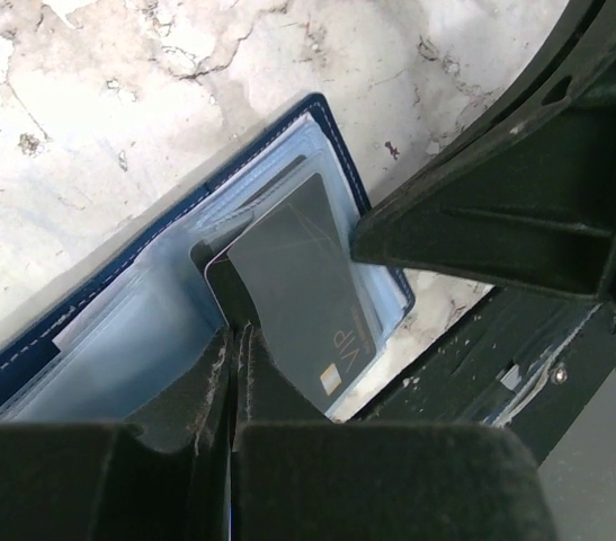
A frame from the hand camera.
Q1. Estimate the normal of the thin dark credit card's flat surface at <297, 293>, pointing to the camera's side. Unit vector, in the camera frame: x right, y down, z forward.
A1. [0.68, 0.09, -0.73]

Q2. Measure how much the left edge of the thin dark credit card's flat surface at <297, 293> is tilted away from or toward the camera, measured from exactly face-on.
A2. 42 degrees toward the camera.

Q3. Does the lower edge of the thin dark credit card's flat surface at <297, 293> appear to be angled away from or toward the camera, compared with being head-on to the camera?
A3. Away from the camera.

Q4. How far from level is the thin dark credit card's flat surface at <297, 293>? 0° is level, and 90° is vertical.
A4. 5 degrees.

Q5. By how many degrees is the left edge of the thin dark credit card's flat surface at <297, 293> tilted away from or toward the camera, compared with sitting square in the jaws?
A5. 37 degrees toward the camera.

